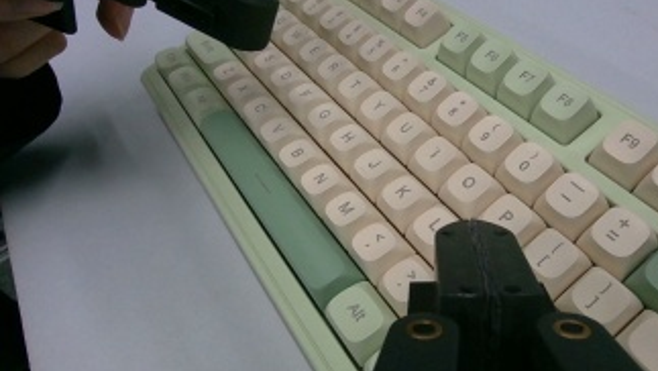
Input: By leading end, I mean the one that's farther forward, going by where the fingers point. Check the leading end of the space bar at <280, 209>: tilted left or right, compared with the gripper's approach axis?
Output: left
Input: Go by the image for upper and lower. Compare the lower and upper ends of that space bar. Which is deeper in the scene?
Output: upper
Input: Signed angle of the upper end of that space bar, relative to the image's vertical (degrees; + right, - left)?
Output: -36
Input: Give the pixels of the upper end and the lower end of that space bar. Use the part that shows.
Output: <211, 114> and <342, 295>
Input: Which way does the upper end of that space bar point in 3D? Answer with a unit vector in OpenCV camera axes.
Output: [-0.47, -0.56, 0.68]
